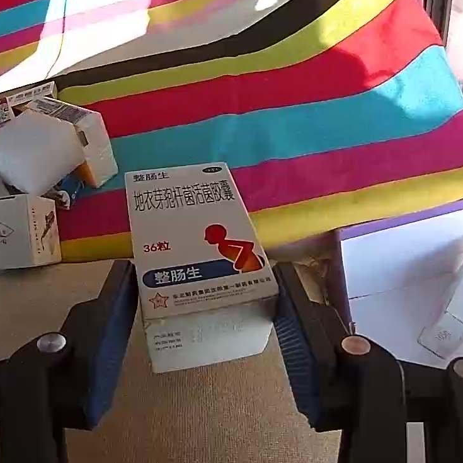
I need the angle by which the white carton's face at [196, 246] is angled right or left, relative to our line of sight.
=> 4° right
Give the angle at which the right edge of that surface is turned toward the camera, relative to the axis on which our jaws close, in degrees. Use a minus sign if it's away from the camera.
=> -4
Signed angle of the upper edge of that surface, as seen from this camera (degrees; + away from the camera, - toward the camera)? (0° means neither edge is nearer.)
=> 37
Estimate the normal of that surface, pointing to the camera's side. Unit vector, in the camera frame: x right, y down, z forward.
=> [0.12, -0.64, -0.76]
